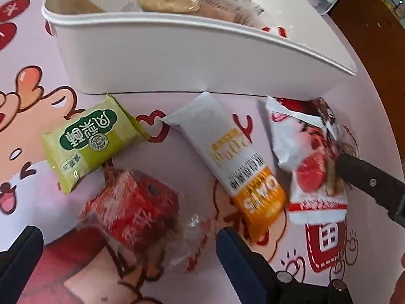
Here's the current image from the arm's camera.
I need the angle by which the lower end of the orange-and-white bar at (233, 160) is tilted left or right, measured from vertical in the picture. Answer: 36 deg right
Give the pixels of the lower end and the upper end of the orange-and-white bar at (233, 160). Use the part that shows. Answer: (275, 225) and (184, 99)
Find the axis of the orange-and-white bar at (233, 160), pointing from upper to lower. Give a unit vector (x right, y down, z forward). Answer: (0.61, 0.79, -0.08)
